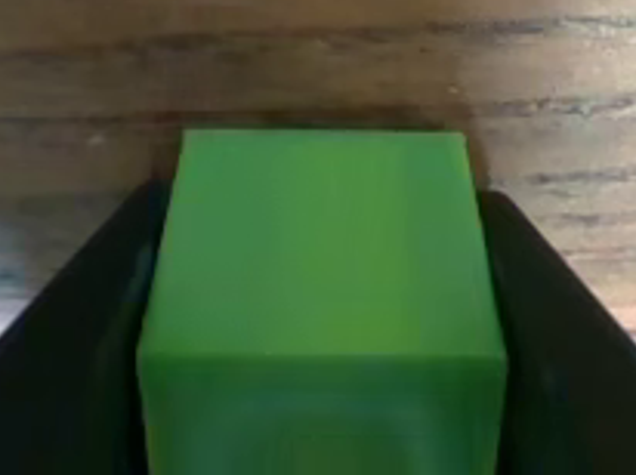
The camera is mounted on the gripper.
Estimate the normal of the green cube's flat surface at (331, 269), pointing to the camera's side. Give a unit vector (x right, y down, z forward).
[0.02, -0.71, -0.71]
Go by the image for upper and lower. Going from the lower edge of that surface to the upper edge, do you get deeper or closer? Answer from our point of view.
Deeper
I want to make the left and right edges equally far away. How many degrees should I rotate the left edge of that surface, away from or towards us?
Turn it 2 degrees away from us
